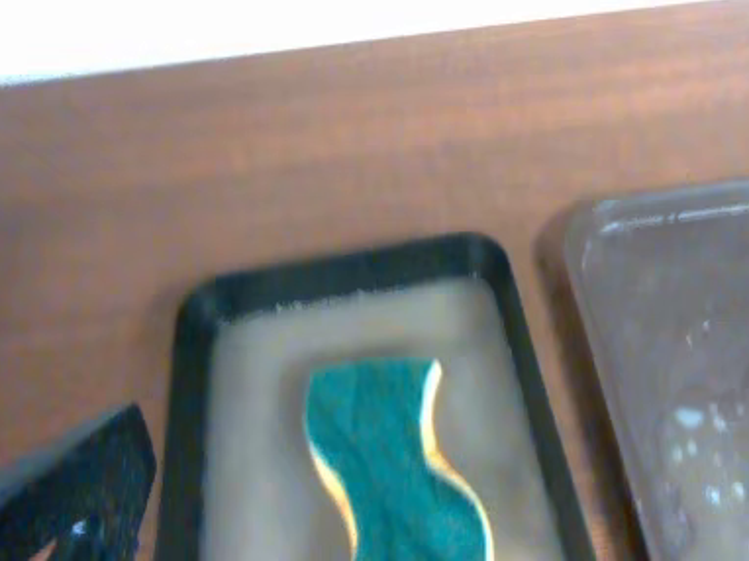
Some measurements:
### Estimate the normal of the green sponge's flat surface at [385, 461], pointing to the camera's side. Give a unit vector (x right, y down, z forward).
(-0.17, -0.53, -0.83)

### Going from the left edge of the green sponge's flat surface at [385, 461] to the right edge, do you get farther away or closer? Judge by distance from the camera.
Closer.

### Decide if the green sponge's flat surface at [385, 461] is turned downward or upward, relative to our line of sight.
Upward.

